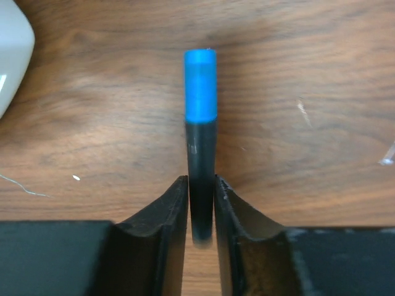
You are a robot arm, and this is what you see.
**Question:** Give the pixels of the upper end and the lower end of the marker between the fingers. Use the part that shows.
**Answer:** [200, 49] and [201, 243]

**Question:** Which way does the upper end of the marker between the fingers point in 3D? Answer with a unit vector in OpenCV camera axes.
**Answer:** (-0.01, -0.90, -0.44)

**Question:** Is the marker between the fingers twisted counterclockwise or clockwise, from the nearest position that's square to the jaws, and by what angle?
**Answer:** 0 deg

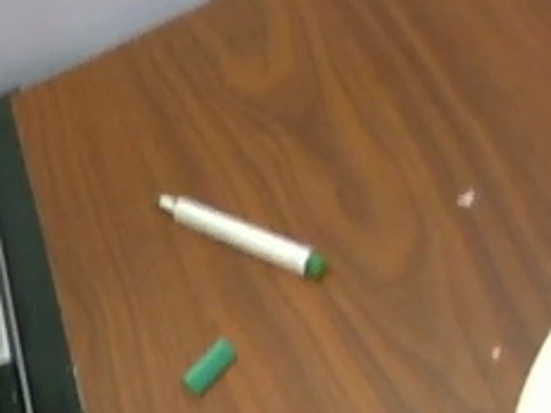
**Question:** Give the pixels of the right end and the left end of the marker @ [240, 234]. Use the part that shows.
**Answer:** [326, 270] and [159, 200]

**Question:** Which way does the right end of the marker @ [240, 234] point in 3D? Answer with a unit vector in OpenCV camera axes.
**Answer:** (0.81, 0.35, -0.48)

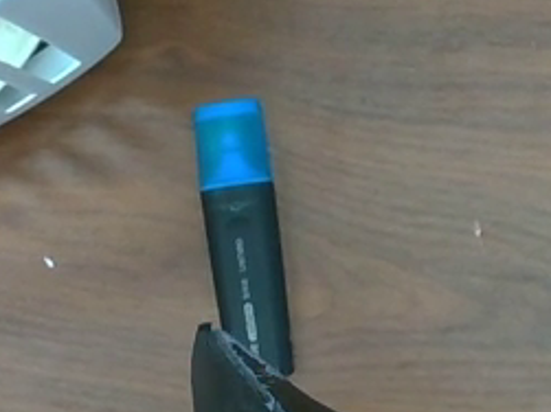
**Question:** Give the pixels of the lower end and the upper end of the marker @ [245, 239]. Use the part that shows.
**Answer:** [266, 378] and [224, 102]

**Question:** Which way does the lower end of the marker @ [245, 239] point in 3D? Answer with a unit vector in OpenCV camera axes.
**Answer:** (0.15, 0.99, -0.04)

